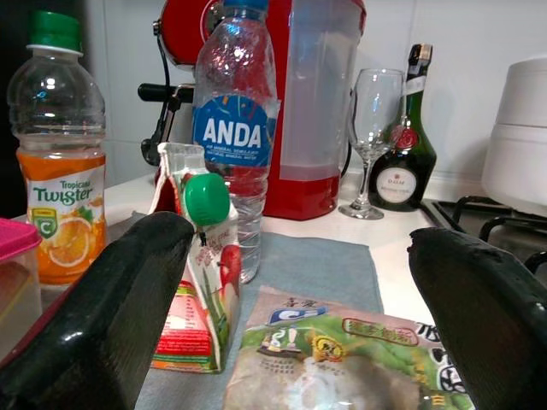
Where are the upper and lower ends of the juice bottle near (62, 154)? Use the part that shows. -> (45, 11) and (76, 282)
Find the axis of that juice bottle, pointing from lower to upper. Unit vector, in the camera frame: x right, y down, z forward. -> x=-0.01, y=-0.98, z=-0.18
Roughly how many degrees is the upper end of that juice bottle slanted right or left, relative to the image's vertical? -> 7° left
